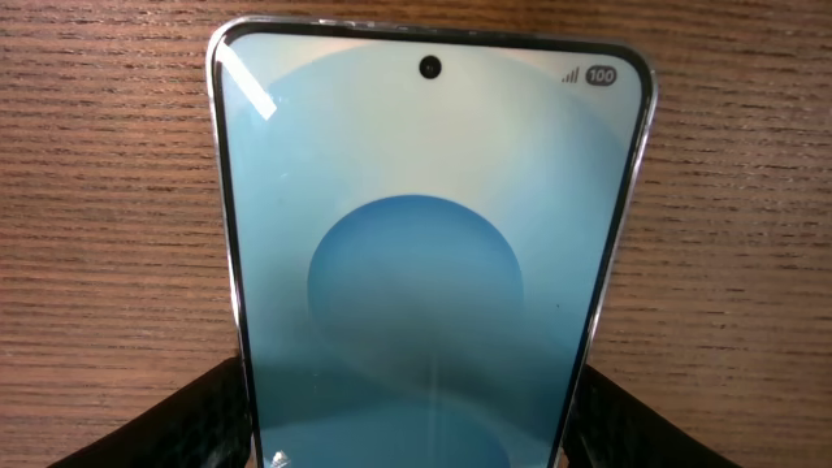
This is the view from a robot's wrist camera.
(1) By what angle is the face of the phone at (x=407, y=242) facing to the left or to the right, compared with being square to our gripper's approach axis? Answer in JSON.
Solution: {"direction": "left", "degrees": 1}
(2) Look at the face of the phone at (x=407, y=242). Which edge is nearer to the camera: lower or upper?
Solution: The upper edge.
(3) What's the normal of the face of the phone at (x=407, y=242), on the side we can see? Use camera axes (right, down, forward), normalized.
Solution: (-0.02, 0.38, -0.93)
